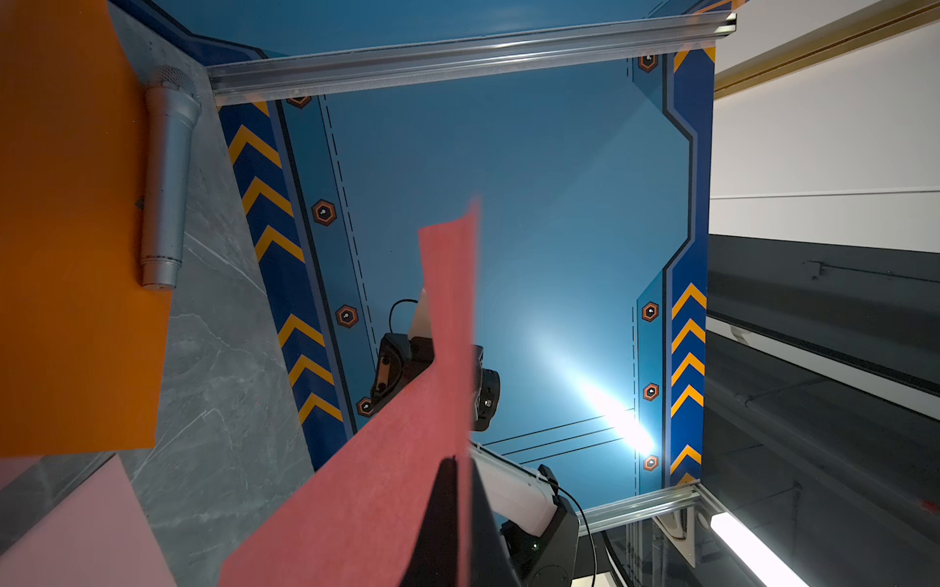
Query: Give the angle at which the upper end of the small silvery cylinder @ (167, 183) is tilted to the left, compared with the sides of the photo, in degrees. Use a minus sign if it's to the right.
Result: -5
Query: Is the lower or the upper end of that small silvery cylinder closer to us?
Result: lower
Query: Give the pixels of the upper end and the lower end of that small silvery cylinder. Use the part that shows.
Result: (176, 68) and (158, 289)
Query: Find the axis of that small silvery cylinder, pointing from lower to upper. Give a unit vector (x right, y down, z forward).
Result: [-0.13, -0.97, 0.21]
